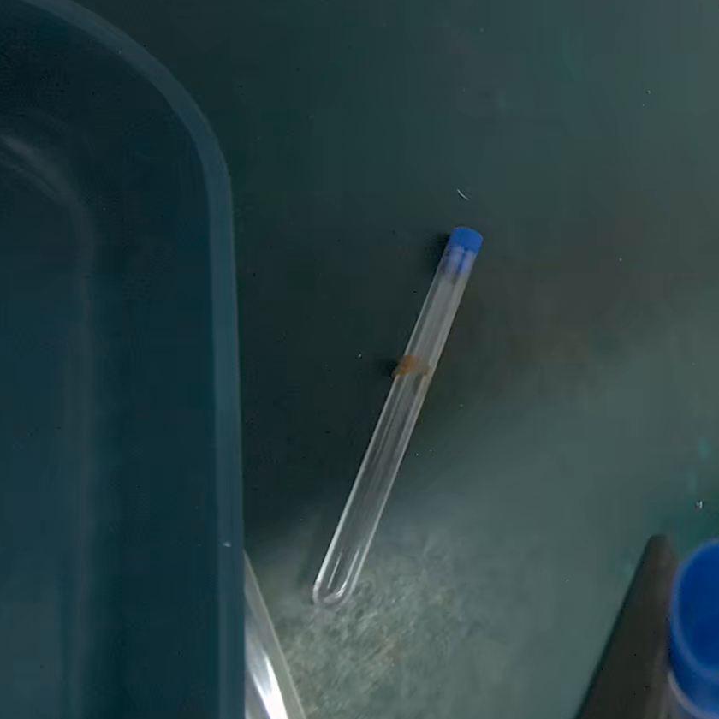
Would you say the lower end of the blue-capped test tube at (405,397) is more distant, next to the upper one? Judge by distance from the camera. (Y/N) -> N
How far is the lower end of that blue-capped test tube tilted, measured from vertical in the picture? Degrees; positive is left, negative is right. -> 20
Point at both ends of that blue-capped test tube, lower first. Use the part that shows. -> (329,604) and (467,227)
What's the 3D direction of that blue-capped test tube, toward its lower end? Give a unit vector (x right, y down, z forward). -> [-0.32, 0.92, -0.21]
